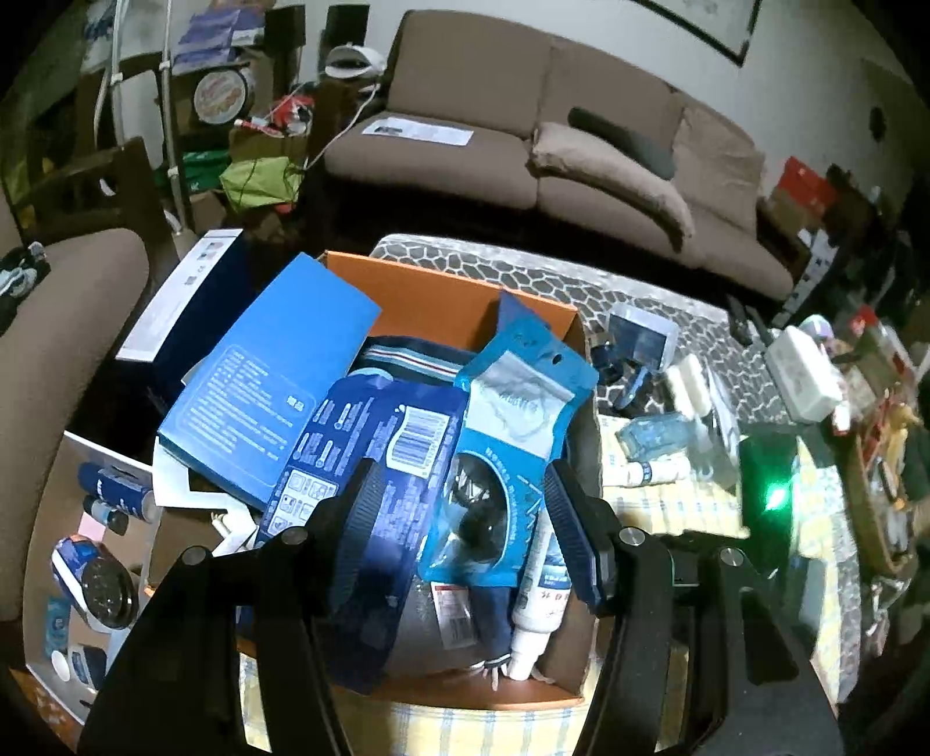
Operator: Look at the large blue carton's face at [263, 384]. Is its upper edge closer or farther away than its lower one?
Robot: farther away
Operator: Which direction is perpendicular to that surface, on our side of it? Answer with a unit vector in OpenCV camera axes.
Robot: [0.63, -0.40, -0.66]
